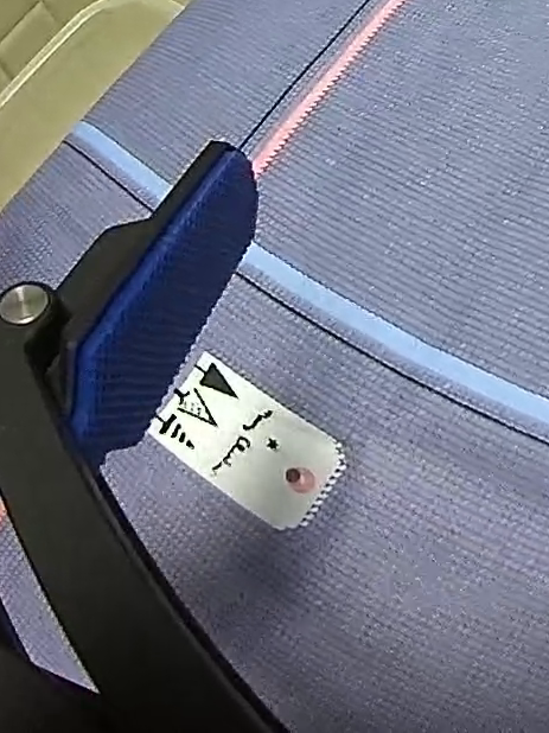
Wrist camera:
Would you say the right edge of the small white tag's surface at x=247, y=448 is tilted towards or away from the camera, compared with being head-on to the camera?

towards

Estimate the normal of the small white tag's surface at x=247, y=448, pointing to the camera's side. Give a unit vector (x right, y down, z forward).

(-0.31, -0.26, -0.91)

